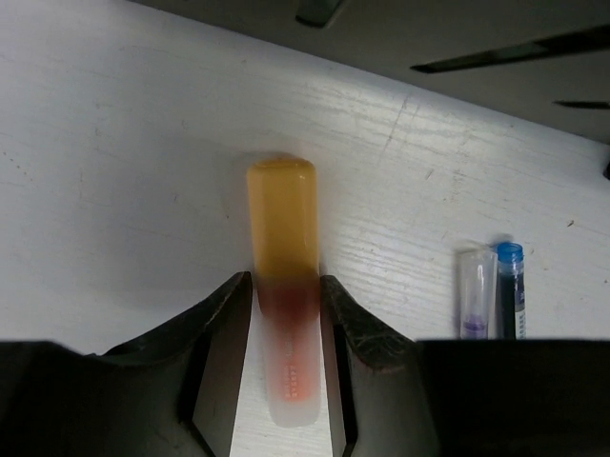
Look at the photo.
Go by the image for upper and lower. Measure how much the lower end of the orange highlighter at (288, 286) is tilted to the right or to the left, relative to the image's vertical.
Right by 1°
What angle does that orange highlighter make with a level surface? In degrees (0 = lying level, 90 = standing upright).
2°
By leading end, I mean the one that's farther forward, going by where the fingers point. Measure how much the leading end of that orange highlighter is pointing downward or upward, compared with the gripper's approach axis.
Up by 63°
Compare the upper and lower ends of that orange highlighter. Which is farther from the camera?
Lower
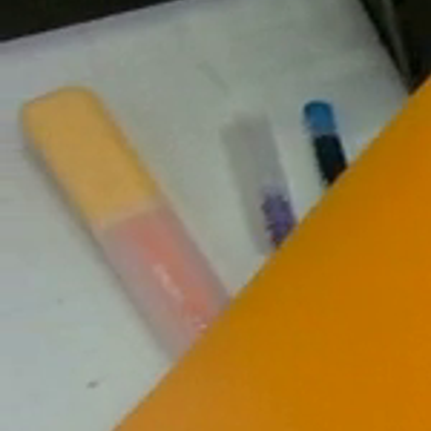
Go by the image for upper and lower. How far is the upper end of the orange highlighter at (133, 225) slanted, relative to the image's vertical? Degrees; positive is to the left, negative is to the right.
34
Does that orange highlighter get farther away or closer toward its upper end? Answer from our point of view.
Farther away
